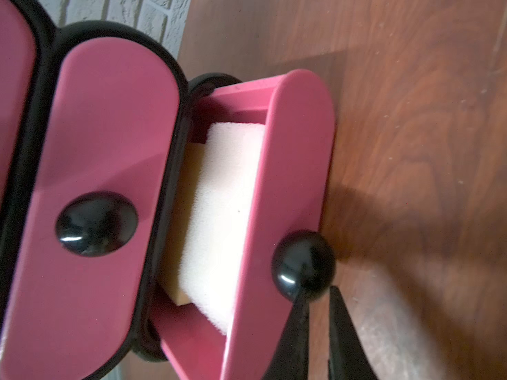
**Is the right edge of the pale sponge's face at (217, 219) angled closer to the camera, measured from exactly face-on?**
yes

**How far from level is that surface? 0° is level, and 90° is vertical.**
8°

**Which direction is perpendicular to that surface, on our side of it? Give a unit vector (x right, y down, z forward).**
[-0.76, -0.10, -0.64]

